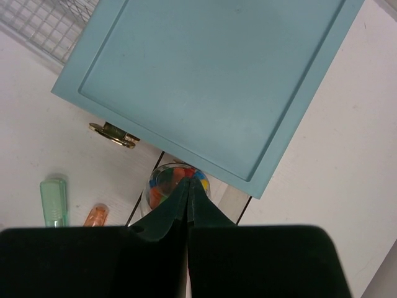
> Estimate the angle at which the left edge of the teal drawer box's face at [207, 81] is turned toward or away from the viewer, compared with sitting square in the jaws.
9 degrees toward
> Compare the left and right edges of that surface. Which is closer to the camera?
Left
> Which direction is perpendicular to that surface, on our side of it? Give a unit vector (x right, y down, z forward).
(0.15, 0.06, -0.99)
